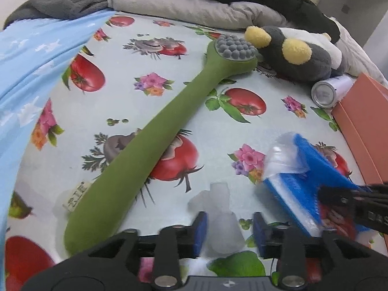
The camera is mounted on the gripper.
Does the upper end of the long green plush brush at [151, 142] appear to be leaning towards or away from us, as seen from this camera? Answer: Away.
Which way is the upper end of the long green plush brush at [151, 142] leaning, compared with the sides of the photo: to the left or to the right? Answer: Right.
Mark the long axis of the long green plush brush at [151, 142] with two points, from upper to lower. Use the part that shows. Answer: [248, 41] and [73, 256]
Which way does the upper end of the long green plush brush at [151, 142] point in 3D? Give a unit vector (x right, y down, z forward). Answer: x=0.40, y=-0.63, z=0.67
